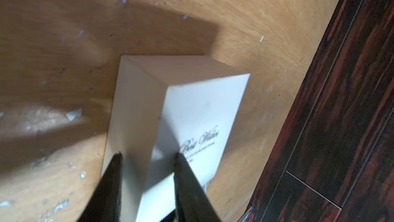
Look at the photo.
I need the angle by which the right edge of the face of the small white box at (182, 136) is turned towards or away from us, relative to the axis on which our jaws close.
35° away
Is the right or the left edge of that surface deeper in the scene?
right
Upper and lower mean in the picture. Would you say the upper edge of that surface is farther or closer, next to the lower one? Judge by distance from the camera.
closer
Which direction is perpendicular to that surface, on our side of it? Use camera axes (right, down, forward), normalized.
x=0.75, y=0.47, z=-0.46
